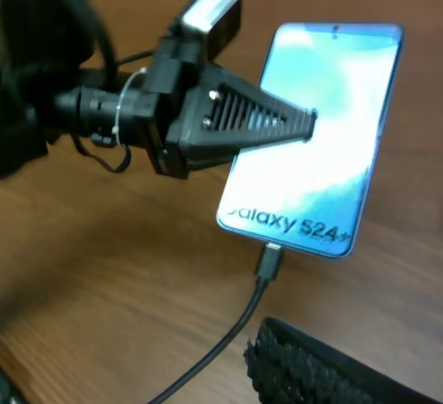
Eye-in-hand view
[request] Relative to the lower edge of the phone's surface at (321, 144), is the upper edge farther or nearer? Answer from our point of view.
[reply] Farther.
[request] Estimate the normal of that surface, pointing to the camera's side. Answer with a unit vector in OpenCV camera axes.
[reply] [-0.05, -0.29, -0.96]
